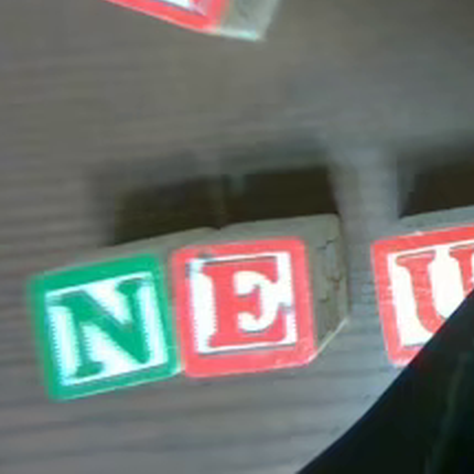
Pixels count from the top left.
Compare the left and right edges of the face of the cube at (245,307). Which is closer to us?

The right edge.

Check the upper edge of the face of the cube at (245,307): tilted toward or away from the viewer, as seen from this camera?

Toward the viewer.

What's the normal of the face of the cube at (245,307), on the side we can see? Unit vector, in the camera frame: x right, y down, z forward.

(-0.39, 0.19, -0.90)

